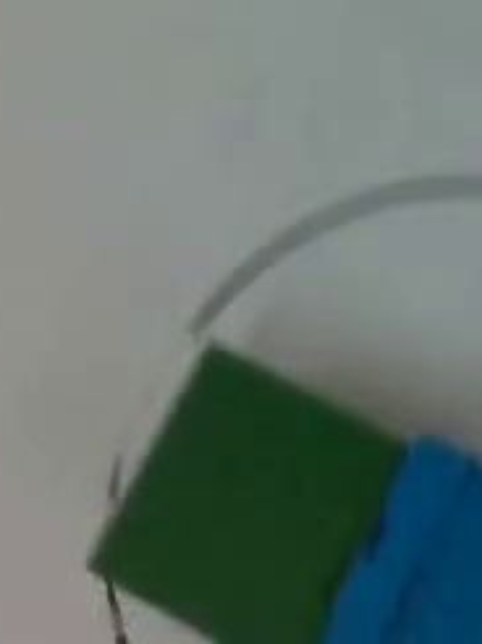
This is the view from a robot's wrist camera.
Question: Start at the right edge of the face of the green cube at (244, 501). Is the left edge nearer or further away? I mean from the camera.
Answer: further away

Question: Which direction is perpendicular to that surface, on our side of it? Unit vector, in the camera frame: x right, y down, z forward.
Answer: (-0.26, -0.24, -0.94)

